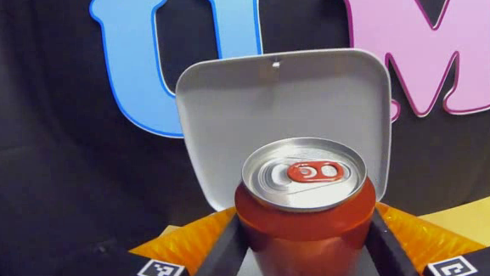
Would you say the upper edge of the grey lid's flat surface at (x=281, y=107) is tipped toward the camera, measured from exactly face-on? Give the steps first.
Normal (right, down, forward): (-0.16, 0.43, -0.89)
Result: yes

